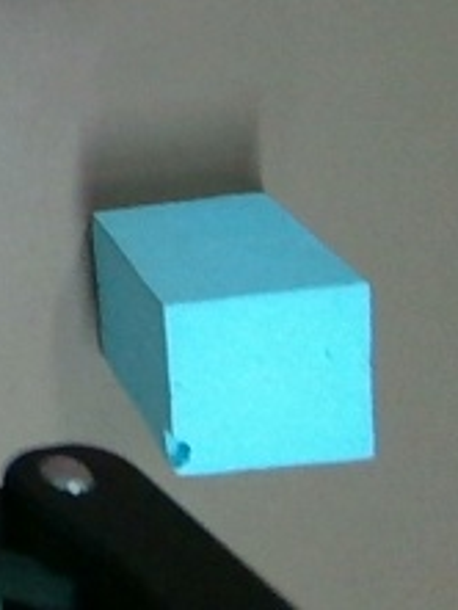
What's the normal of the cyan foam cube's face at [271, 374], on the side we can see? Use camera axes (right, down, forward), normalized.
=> [0.40, 0.48, -0.78]
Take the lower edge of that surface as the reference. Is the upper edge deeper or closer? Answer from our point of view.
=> Closer
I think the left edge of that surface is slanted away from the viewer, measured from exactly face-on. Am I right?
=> No
